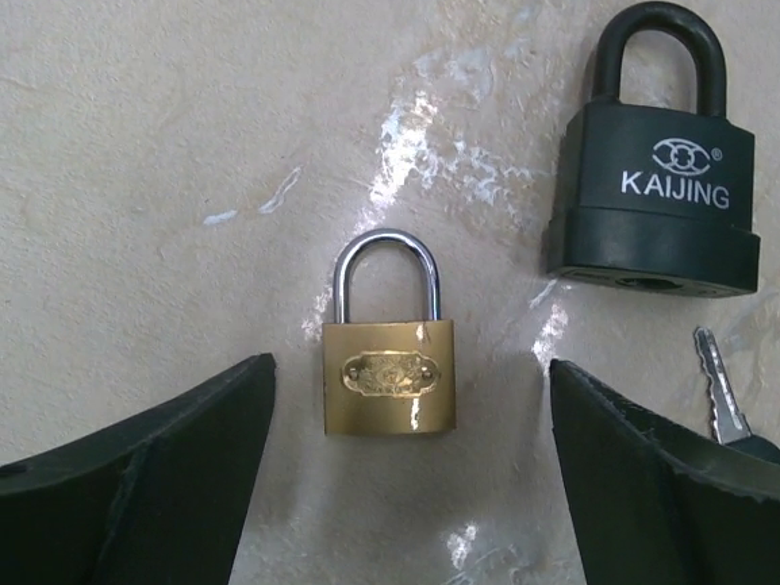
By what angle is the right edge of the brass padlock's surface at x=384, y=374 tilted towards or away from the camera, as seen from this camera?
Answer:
1° away from the camera.
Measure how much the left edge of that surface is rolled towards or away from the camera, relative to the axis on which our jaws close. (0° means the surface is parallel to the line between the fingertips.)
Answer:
6° towards the camera.
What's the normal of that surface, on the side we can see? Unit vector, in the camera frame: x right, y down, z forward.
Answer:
[0.03, -0.04, -1.00]
